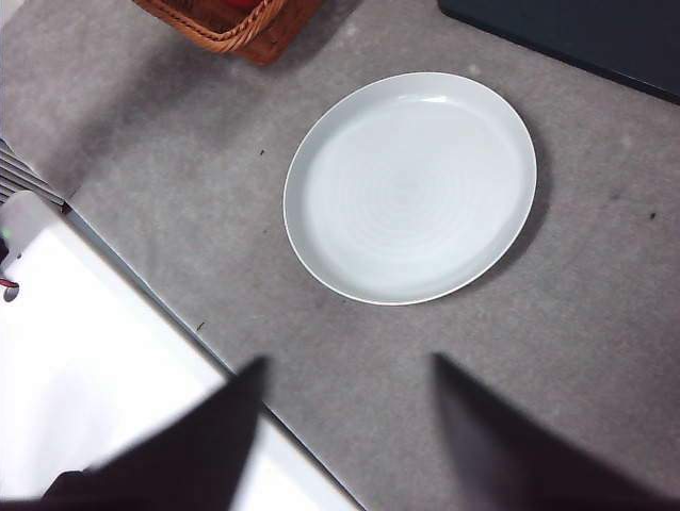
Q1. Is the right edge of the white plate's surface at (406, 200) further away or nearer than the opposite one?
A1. nearer

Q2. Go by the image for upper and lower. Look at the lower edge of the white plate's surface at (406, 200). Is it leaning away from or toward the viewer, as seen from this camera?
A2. toward

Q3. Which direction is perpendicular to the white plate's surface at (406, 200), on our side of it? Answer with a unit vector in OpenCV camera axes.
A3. x=-0.34, y=-0.31, z=-0.89

